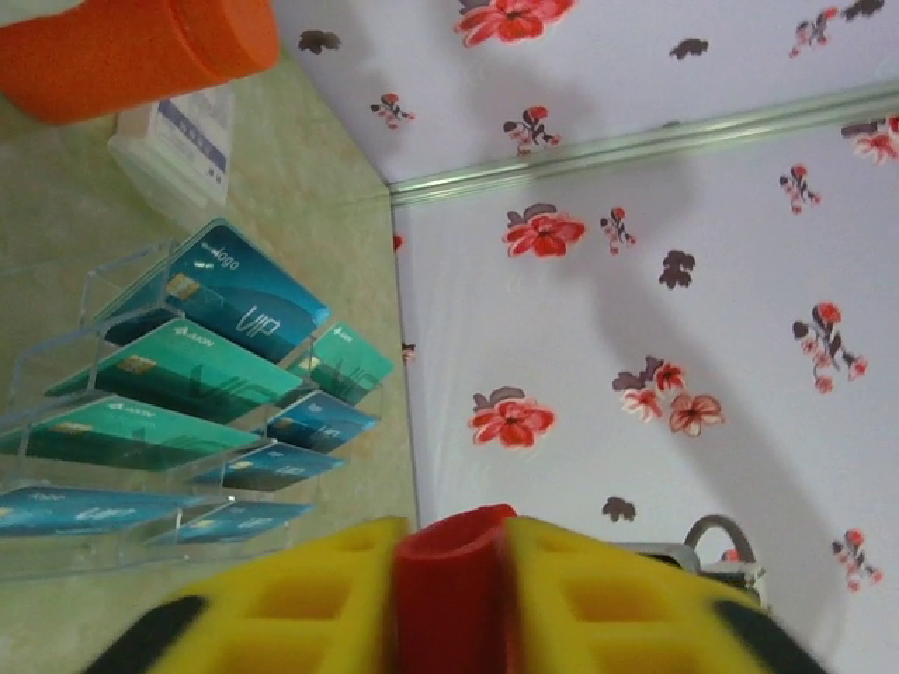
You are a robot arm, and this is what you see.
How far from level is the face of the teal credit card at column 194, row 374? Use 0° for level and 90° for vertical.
69°
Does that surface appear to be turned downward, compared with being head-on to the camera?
yep
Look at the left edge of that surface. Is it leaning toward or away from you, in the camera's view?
toward
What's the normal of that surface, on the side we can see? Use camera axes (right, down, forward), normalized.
x=0.42, y=0.82, z=-0.38
